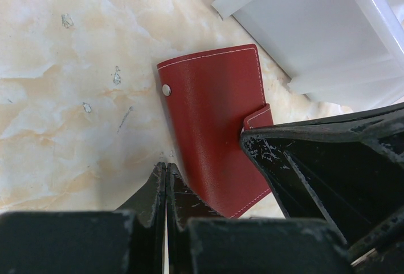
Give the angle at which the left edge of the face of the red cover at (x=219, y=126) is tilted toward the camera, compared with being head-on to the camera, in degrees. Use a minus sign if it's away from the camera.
39
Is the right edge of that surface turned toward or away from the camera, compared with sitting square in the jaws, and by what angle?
Away by 27°.
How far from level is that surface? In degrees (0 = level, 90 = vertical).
2°.
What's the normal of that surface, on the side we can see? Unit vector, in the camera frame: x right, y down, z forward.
x=0.57, y=0.02, z=-0.82
